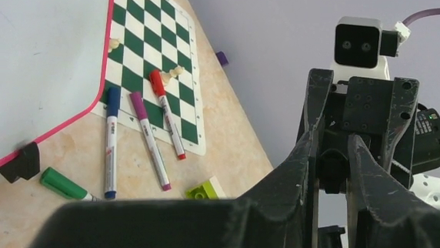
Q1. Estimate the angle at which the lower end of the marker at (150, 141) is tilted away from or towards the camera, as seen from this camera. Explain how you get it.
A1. Ends: lower (167, 190); upper (134, 92)
Axis, upper to lower (right, down, forward): [0.34, 0.92, -0.17]
Result: towards the camera by 11 degrees

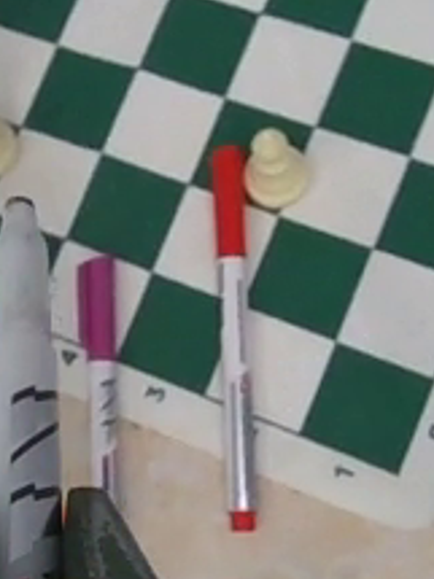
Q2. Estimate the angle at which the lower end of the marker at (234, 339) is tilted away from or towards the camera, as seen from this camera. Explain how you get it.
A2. Ends: lower (241, 531); upper (227, 146)
Axis, upper to lower (right, down, forward): [0.04, 0.98, -0.20]
Result: towards the camera by 9 degrees

